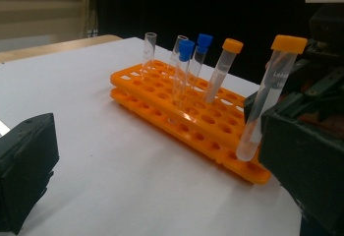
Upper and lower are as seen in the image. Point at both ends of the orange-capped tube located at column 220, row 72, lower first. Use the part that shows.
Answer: column 206, row 102 and column 235, row 40
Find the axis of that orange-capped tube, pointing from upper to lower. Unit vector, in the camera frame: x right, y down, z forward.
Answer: [-0.30, 0.80, 0.51]
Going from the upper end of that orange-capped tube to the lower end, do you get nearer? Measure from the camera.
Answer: No.
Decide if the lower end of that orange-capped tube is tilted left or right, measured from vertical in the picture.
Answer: Left.
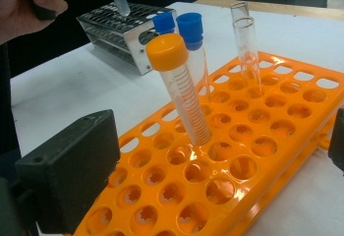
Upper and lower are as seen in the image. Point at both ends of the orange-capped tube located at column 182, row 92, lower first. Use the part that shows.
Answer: column 202, row 144 and column 159, row 36
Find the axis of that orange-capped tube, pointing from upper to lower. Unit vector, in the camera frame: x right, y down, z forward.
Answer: [0.32, 0.64, 0.70]
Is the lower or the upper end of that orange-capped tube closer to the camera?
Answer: Upper.
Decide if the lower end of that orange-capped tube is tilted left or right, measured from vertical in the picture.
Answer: Right.
